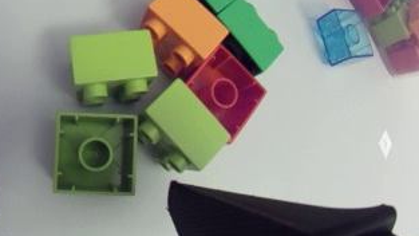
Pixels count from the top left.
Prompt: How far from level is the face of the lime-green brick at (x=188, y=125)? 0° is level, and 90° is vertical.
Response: 1°

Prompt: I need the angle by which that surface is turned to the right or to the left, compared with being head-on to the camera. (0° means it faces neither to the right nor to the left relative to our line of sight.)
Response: to the right by 20°

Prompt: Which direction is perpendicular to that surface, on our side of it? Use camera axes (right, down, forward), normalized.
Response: [0.41, -0.13, -0.90]

